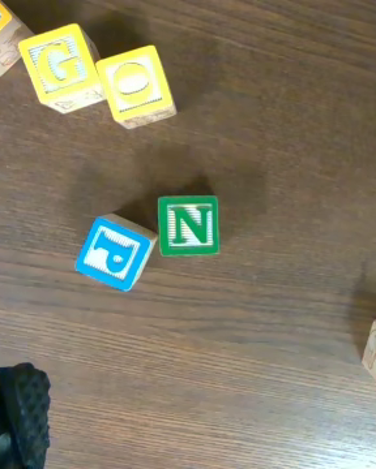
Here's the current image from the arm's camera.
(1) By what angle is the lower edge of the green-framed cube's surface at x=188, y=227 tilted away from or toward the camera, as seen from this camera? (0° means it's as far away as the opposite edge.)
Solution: Away by 5°
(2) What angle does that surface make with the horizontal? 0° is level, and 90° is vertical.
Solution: 0°
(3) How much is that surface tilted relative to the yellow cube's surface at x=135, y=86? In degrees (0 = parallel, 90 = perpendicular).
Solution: 1°
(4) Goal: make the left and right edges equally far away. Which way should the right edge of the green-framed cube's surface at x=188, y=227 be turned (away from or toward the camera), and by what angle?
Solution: Turn it away from the camera by 4°
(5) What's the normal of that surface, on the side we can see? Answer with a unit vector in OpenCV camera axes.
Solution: (-0.06, 0.11, -0.99)
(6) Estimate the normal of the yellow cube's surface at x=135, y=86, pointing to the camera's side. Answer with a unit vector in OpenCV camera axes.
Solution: (-0.07, 0.13, -0.99)
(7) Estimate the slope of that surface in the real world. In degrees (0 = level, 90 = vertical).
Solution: 2°
